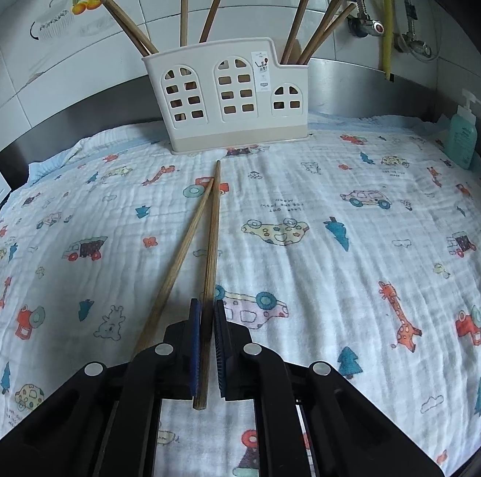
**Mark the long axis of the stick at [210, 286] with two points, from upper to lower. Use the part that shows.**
[218, 160] and [200, 410]

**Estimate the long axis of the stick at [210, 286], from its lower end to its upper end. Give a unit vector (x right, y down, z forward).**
(-0.03, -0.75, 0.67)

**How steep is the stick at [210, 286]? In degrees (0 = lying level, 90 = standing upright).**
0 degrees.

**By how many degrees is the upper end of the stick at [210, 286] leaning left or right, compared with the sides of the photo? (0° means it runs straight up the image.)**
Right by 4 degrees.

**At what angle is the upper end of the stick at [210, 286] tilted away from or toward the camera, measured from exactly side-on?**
Away from the camera by 42 degrees.

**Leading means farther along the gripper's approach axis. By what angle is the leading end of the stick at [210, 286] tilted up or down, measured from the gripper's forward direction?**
Up by 36 degrees.

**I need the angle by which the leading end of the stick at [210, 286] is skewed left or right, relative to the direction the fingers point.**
Right by 6 degrees.

